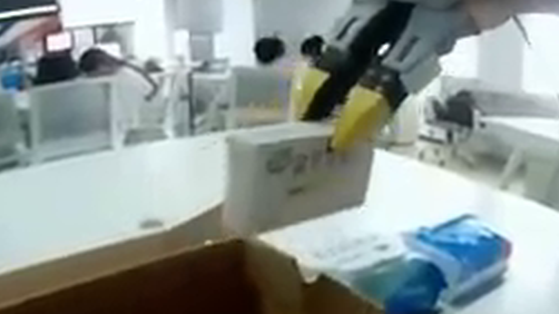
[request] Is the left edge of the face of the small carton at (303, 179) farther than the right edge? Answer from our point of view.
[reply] Nope.
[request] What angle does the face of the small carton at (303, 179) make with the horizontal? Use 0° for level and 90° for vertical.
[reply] 85°.
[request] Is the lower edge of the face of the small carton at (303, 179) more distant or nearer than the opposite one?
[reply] More distant.
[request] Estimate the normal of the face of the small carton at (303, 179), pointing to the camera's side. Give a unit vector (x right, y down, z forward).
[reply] (0.64, 0.28, -0.72)
